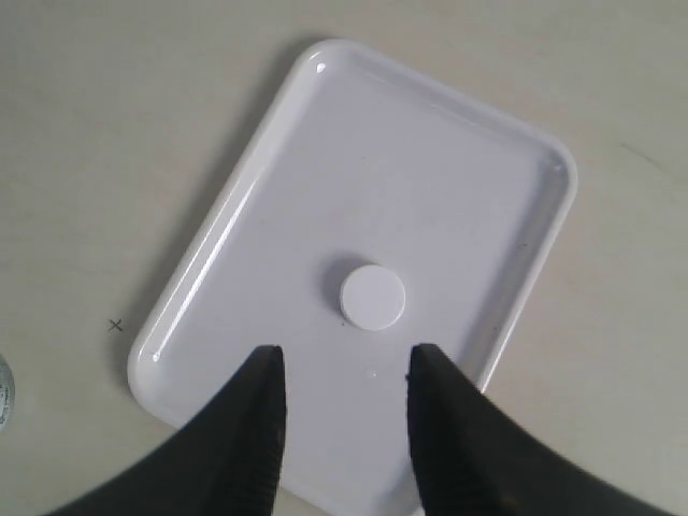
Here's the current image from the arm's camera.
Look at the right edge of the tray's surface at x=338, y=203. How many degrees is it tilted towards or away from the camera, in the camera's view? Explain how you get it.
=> Normal (right, down, forward): (-0.01, -0.13, -0.99)
Result: 1° towards.
